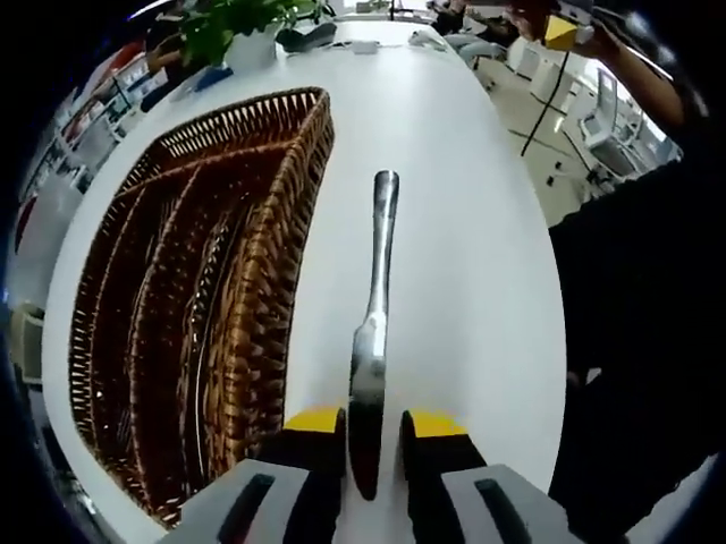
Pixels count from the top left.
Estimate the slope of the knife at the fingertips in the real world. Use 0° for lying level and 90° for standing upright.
5°
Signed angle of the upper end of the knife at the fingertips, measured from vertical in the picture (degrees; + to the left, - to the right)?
-6
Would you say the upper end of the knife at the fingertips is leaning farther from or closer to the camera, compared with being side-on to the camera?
Farther
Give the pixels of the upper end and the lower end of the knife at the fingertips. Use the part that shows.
(389, 170) and (358, 499)
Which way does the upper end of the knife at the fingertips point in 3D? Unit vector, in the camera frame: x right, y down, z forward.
(0.11, -0.88, 0.47)
